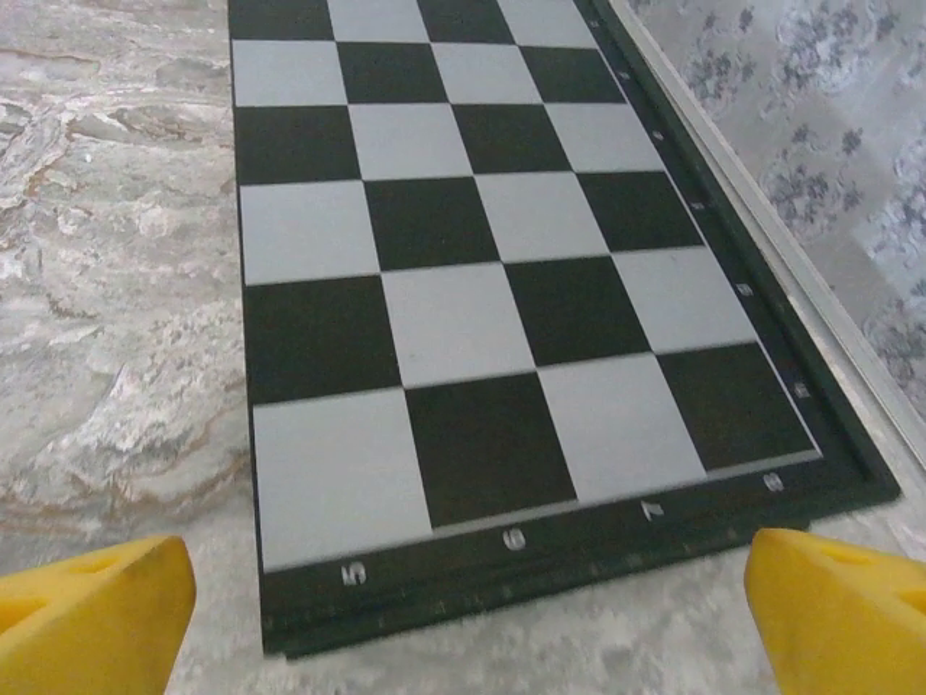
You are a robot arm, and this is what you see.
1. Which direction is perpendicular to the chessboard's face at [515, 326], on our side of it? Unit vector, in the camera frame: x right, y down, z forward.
(0.16, -0.50, -0.85)
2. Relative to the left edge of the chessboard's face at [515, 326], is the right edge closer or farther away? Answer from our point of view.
Farther away.
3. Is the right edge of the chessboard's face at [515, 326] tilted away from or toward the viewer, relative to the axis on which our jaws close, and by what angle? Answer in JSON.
{"direction": "away", "degrees": 10}
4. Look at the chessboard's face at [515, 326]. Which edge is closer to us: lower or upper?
Lower.
